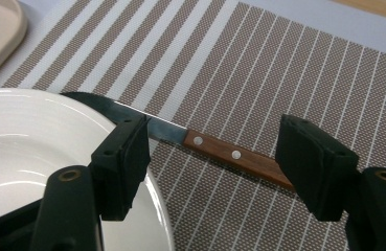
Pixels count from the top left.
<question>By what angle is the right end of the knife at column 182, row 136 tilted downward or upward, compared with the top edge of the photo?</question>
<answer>21 degrees down</answer>
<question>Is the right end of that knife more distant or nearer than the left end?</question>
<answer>nearer</answer>
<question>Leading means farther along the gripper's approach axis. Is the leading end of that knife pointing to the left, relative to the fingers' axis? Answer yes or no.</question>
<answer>yes</answer>
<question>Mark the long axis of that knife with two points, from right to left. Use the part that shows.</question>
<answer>column 296, row 180 and column 63, row 90</answer>
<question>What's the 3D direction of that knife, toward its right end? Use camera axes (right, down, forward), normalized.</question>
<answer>x=0.92, y=0.34, z=-0.21</answer>
